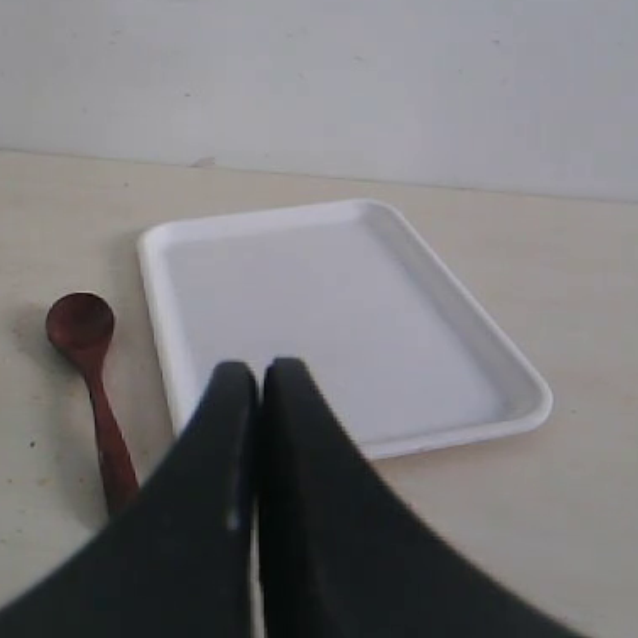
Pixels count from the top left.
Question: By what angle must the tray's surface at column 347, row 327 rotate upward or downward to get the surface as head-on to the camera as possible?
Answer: Turn it downward by 56 deg

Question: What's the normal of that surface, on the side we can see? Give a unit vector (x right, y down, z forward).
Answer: [0.04, -0.83, -0.56]

